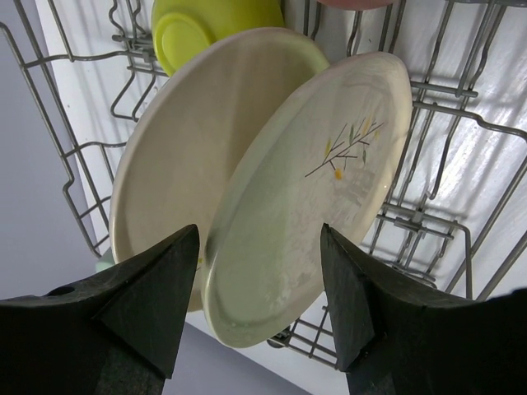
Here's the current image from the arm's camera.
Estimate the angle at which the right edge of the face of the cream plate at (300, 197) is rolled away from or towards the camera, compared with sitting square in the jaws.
Away from the camera by 47°

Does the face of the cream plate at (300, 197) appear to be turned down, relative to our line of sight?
Yes

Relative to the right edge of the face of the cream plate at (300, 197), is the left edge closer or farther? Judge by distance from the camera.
Closer

